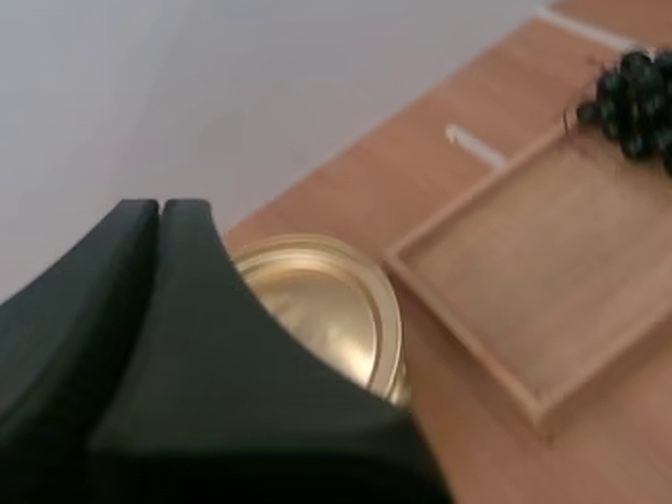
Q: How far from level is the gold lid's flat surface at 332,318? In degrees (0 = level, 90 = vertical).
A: 7°
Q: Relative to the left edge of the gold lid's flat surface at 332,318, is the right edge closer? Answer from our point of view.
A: yes
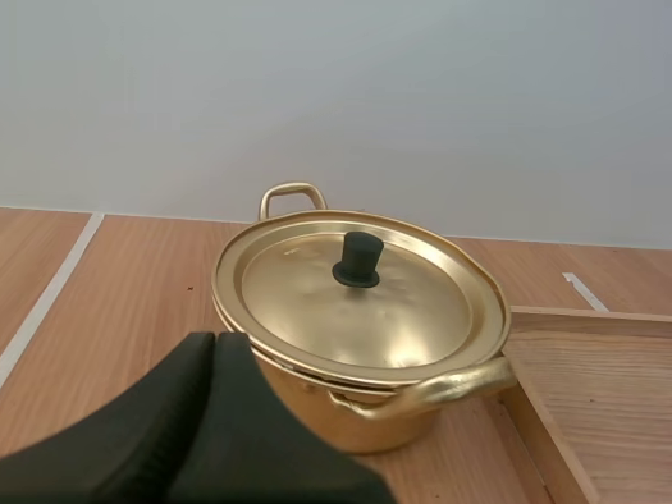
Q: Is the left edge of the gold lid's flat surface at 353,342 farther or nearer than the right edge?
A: nearer
